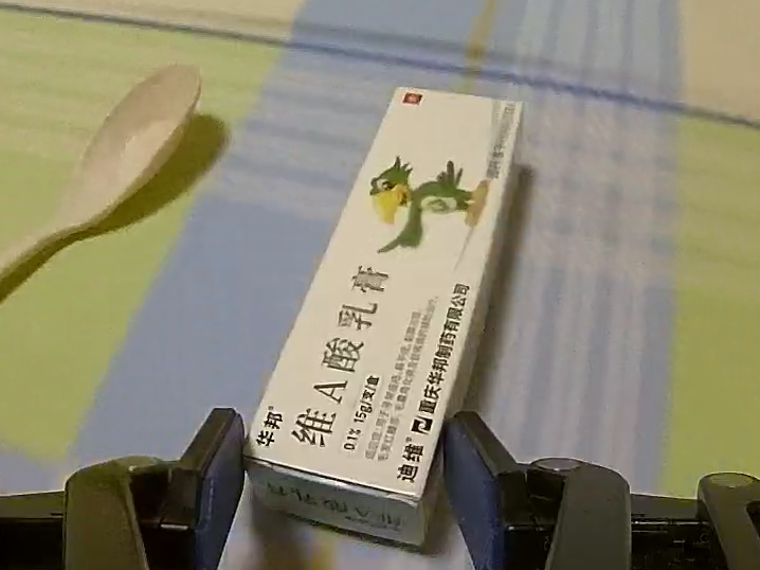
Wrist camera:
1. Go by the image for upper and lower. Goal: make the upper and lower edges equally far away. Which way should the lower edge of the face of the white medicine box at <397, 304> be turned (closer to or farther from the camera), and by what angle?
Turn it farther from the camera by 35°.
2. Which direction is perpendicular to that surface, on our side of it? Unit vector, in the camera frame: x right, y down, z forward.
[-0.06, -0.60, -0.80]
